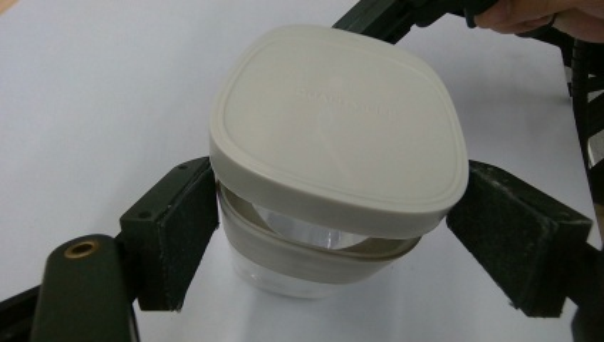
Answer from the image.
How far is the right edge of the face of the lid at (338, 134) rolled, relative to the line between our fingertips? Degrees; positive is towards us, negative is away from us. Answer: -8
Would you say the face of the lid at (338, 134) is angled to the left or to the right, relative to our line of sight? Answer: To the right
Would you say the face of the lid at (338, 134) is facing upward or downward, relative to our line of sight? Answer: Upward
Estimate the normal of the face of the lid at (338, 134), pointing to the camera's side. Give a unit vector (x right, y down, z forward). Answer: x=0.14, y=-0.55, z=-0.82
